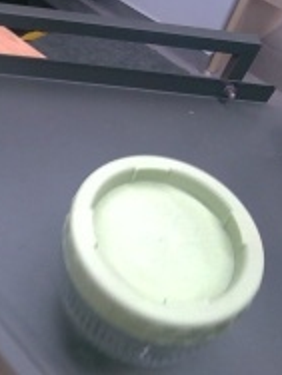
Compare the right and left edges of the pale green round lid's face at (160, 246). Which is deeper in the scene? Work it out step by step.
Normal (right, down, forward): x=0.27, y=-0.63, z=-0.73
Result: Right

